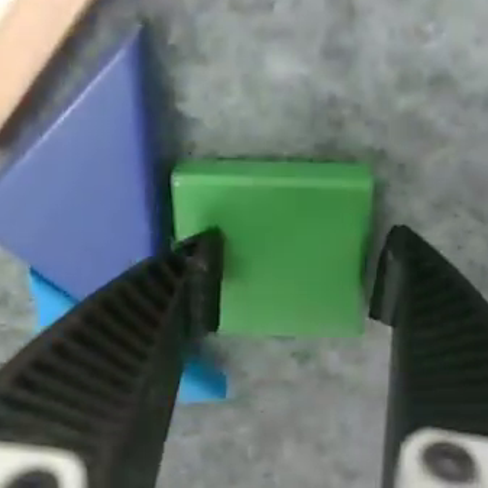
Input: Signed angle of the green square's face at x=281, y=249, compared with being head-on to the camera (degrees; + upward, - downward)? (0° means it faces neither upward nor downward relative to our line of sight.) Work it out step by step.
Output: Normal (right, down, forward): x=-0.05, y=0.59, z=-0.81
Result: -37
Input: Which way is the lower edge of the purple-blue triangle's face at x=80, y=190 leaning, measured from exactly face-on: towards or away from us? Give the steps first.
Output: Normal (right, down, forward): x=-0.05, y=0.58, z=-0.81
Result: away from us
